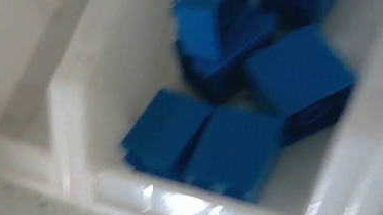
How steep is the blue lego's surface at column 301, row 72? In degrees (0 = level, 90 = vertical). 0 degrees
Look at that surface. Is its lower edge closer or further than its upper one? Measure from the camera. Closer
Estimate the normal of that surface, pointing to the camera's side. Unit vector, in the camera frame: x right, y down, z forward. [-0.18, -0.54, -0.82]
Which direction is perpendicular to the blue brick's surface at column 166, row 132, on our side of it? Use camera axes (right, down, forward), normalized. [-0.16, -0.54, -0.83]
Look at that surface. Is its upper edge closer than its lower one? No
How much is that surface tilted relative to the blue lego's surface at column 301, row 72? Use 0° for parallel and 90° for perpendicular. 1 degree
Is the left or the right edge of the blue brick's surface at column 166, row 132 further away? Left
